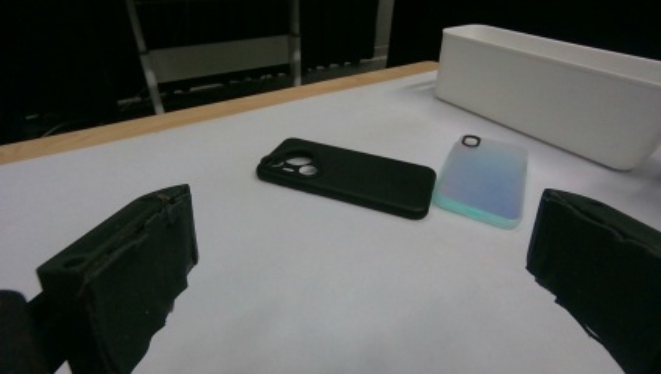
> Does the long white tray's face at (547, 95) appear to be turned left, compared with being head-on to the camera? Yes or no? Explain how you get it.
Normal (right, down, forward): [-0.79, 0.39, -0.47]
Result: yes
